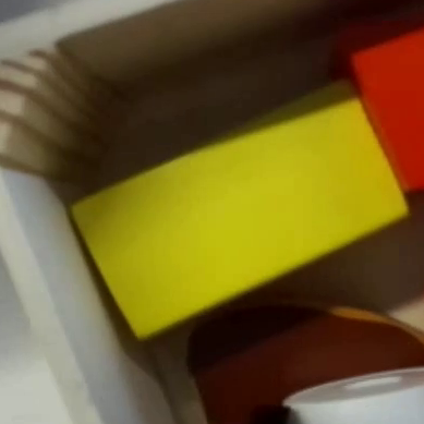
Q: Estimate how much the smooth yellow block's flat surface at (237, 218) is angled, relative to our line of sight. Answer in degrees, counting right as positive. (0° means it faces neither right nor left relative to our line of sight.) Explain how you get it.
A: Normal (right, down, forward): x=-0.09, y=-0.01, z=-1.00
Result: -3
